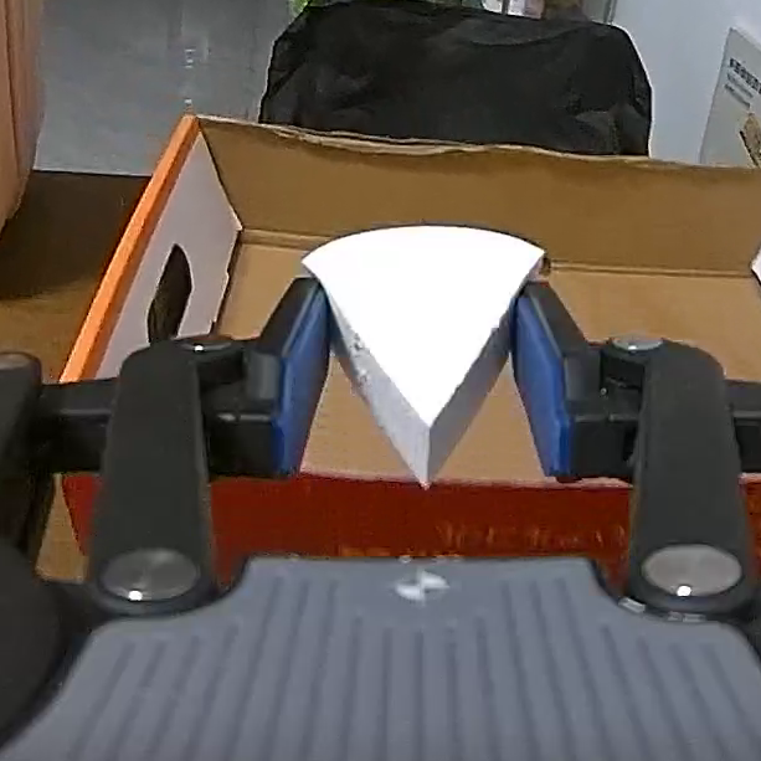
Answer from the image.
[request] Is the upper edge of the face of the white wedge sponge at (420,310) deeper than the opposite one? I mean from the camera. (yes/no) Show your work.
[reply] Normal (right, down, forward): [-0.07, -0.72, -0.69]
Result: yes
